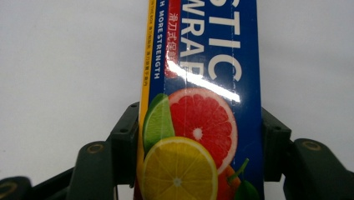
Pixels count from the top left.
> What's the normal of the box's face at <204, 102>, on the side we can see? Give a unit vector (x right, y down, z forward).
[-0.01, -0.16, -0.99]
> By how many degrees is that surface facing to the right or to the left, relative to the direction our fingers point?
1° to the left
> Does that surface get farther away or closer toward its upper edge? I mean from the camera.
Farther away
